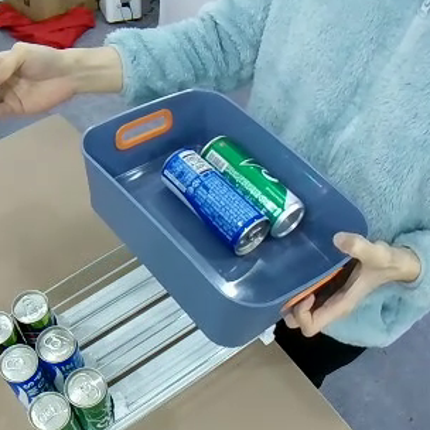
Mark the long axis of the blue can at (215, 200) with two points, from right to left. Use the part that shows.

(260, 243) and (168, 158)

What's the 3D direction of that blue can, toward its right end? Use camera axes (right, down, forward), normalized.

x=0.65, y=0.62, z=-0.43

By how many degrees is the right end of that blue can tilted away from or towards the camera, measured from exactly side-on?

Towards the camera by 27 degrees

